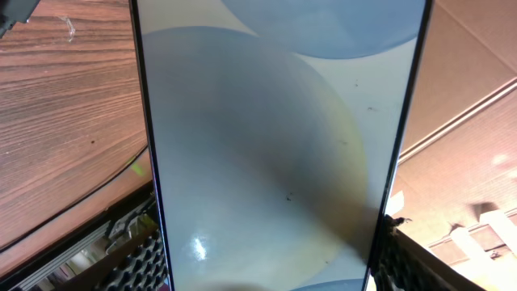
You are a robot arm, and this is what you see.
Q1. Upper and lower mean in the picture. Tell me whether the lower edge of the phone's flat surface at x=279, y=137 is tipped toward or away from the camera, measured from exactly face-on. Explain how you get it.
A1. Normal (right, down, forward): (0.01, 0.36, -0.93)
Result: Away.

